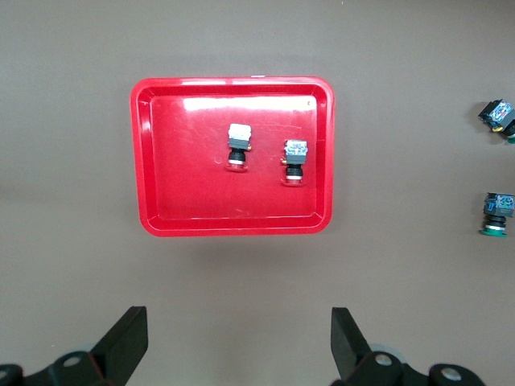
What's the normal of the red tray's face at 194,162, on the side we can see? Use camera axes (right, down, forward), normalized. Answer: [0.02, 0.17, -0.98]
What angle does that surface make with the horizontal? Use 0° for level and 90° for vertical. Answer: 0 degrees
